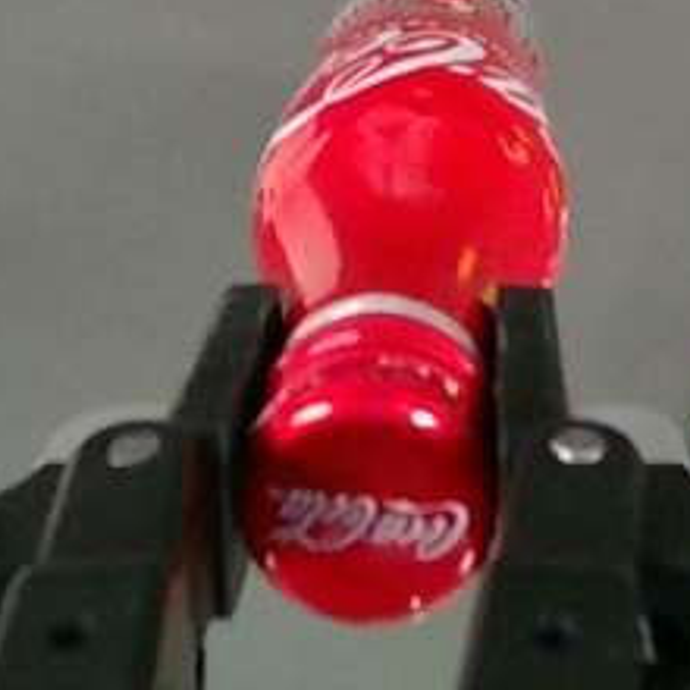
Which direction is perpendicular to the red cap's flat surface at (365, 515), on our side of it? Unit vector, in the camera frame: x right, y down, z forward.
[-0.07, 0.43, -0.90]
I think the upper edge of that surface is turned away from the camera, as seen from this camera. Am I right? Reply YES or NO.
NO
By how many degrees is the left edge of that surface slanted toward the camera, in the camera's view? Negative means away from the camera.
-4
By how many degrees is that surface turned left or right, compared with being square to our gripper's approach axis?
1° right.
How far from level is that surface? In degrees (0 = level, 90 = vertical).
3°.
